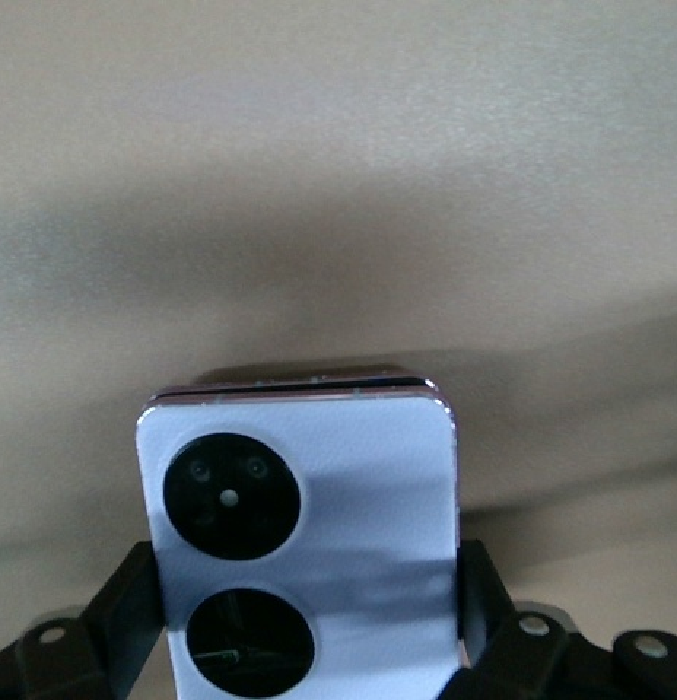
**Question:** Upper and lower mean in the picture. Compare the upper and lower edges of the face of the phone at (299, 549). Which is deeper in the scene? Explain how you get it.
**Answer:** Normal (right, down, forward): [-0.02, 0.18, -0.98]
Result: lower

